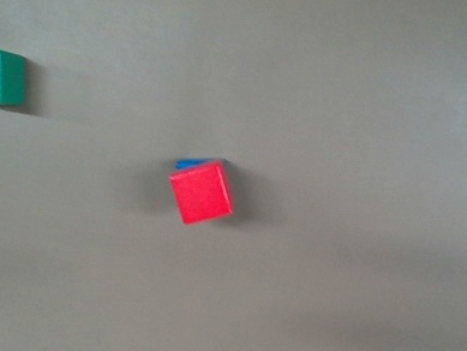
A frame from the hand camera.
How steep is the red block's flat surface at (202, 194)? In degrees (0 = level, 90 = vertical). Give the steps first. Normal (right, down, forward): [-0.04, 0.10, -0.99]
Up: [-0.02, 0.11, -0.99]
Result: 1 degree
